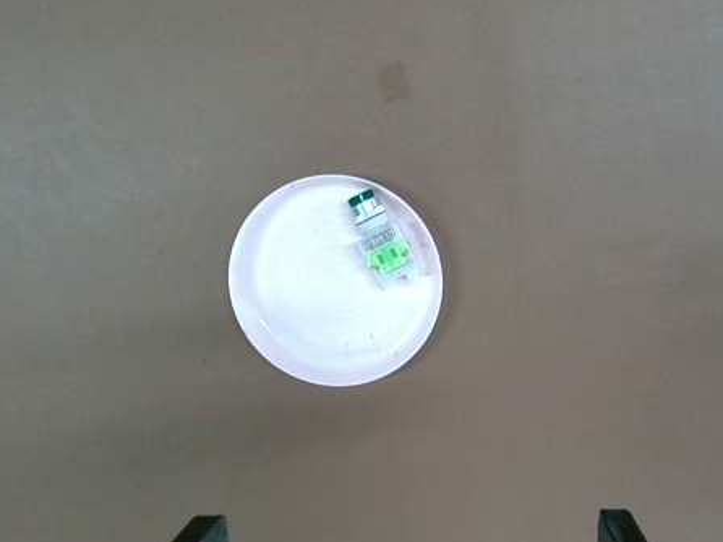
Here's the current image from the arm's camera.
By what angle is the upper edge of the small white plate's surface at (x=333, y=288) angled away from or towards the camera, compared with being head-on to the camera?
10 degrees towards
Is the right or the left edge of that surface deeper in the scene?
left
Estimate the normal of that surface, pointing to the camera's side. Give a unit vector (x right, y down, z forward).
x=-0.15, y=0.14, z=-0.98
